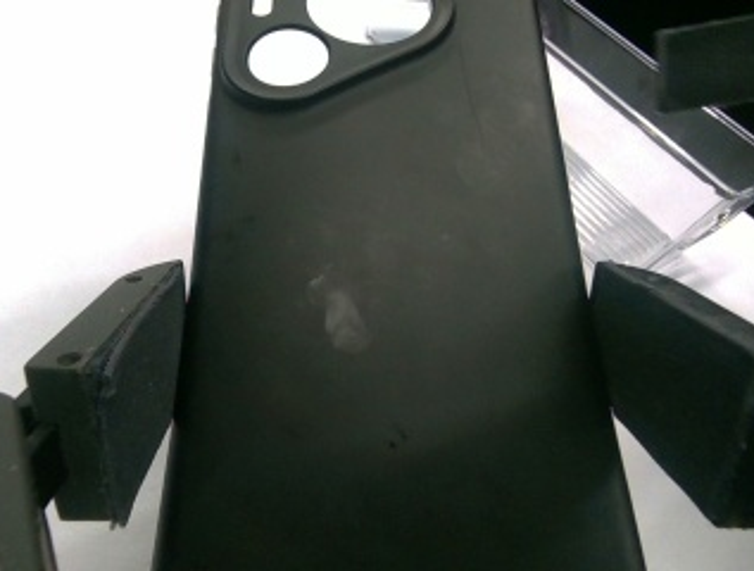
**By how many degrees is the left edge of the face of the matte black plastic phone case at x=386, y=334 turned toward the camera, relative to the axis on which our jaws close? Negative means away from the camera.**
-3

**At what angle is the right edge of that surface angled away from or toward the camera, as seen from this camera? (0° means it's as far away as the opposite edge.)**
away by 3 deg

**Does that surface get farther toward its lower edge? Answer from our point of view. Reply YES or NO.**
NO

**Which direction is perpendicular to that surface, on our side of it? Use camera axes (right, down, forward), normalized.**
x=0.03, y=-0.31, z=-0.95

